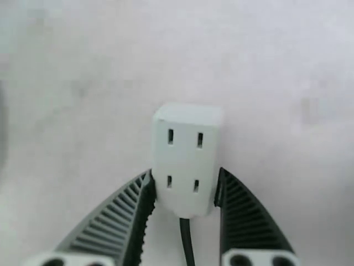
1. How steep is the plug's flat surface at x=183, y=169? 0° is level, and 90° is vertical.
10 deg
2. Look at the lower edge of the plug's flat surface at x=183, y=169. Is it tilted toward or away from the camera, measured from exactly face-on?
away from the camera
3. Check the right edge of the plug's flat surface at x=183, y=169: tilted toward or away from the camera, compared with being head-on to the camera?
toward the camera
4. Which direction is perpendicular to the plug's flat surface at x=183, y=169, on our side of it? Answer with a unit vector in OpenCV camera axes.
[-0.17, 0.39, -0.90]
